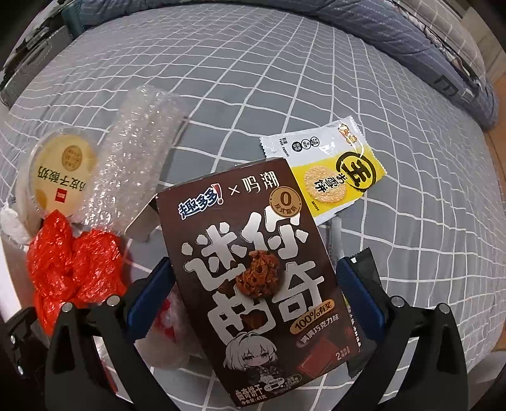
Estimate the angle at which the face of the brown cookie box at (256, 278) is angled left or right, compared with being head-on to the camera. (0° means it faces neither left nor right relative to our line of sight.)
Right by 10 deg
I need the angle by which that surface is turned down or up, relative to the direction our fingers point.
Up by 34 deg
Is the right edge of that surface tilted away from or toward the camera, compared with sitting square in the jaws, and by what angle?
Away from the camera by 10 deg
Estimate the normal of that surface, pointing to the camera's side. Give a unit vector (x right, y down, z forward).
(0.15, -0.32, -0.93)
